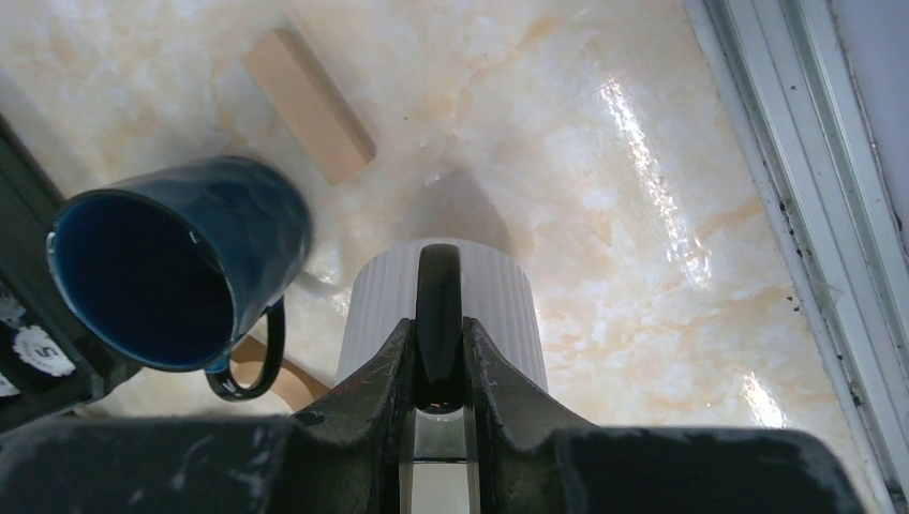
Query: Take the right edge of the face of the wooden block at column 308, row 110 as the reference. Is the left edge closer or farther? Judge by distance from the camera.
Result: farther
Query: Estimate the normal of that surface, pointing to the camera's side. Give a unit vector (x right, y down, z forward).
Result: (-0.12, 0.38, -0.92)
